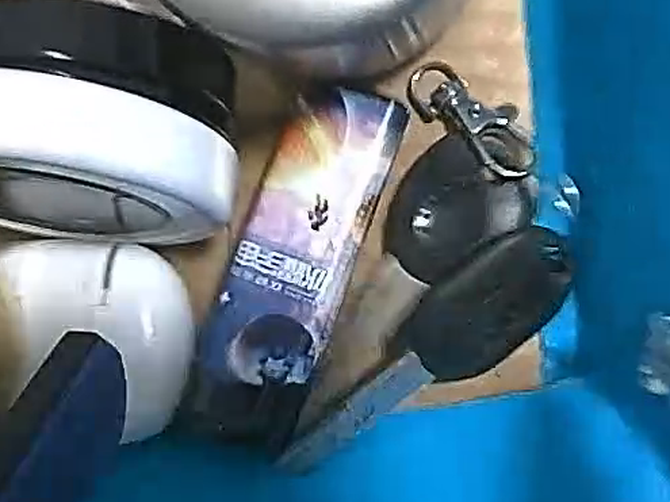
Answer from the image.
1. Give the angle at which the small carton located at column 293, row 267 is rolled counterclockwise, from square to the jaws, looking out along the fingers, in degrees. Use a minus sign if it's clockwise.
-22
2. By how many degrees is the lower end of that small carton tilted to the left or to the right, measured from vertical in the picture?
21° left.
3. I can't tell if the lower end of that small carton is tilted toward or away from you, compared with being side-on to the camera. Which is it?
Away.
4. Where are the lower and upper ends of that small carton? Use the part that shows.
column 226, row 445 and column 362, row 88
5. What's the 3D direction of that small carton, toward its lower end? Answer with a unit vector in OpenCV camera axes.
[-0.36, 0.93, 0.11]
